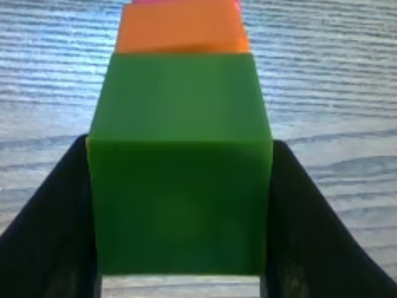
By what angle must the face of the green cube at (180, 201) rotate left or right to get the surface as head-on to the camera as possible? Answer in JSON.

{"turn": "none", "degrees": 0}

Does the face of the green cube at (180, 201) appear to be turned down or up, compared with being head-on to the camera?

down

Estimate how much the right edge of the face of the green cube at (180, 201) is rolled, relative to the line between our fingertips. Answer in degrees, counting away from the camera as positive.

4

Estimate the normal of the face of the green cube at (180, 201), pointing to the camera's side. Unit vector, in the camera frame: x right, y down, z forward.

(0.03, 0.47, -0.88)

